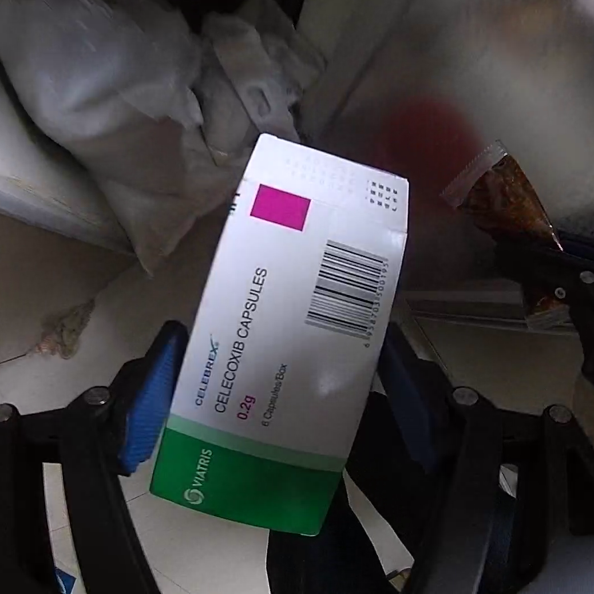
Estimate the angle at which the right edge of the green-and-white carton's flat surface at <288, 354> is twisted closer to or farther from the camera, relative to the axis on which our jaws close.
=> 1 degree farther.
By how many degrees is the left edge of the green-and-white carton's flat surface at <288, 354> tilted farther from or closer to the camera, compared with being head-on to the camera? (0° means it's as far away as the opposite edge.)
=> 4 degrees closer.
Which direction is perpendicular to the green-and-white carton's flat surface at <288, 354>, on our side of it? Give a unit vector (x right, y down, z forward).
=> x=0.09, y=-0.14, z=-0.99
